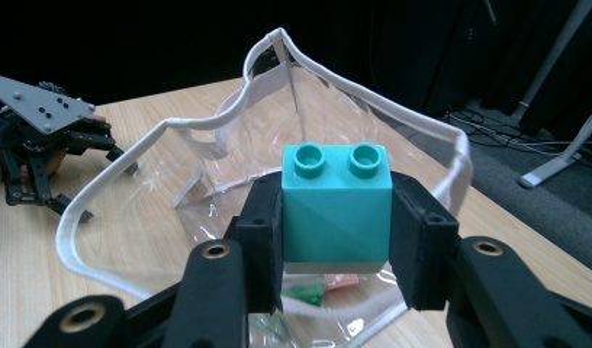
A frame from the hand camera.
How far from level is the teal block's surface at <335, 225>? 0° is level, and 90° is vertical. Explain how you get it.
Normal (right, down, forward): (-0.05, 0.14, -0.99)
Up: (0.08, -0.75, -0.66)
Result: 57°

